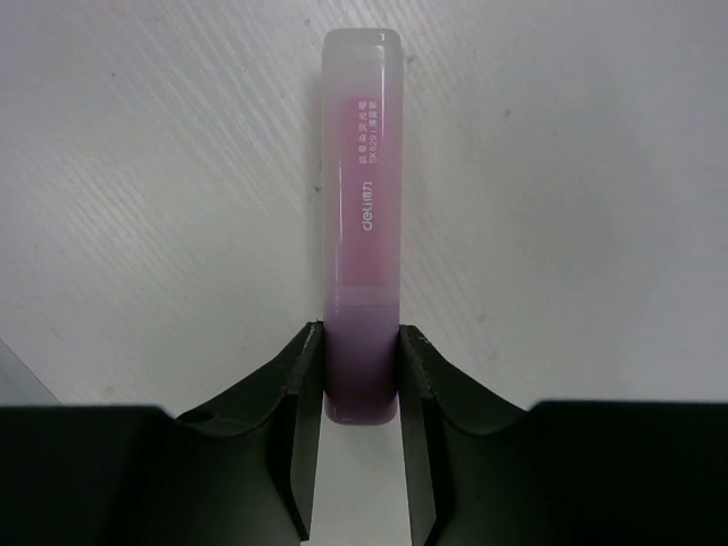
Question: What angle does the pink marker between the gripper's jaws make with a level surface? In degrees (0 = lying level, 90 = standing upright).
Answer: 8 degrees

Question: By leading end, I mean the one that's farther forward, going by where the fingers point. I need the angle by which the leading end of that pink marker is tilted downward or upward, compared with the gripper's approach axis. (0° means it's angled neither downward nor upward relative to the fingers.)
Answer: Up by 46 degrees

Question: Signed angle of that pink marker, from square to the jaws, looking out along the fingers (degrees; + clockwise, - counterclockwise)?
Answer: 1

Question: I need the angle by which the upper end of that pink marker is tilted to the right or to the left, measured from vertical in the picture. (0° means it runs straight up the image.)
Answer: 0 degrees

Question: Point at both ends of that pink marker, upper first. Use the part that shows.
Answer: (362, 28) and (359, 423)

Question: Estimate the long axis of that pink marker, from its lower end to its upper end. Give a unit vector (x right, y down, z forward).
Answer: [0.01, -1.00, -0.09]

